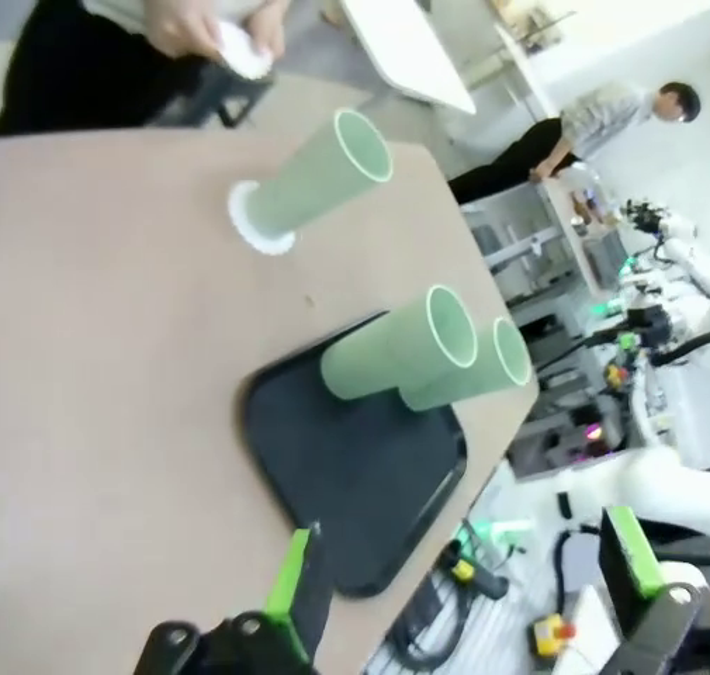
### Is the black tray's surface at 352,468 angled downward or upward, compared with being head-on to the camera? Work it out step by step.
Normal (right, down, forward): [0.72, -0.34, -0.60]
Result: up

